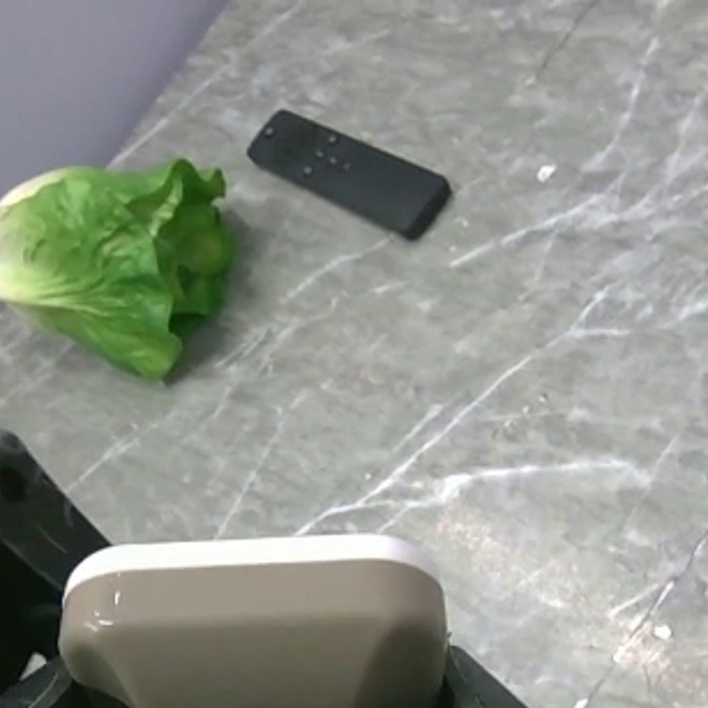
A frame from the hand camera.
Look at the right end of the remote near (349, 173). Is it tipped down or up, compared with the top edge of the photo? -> Down
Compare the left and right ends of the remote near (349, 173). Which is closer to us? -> The right end
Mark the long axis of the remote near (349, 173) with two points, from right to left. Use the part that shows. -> (440, 216) and (256, 129)
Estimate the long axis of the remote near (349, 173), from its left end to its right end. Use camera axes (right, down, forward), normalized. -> x=0.66, y=0.42, z=-0.62
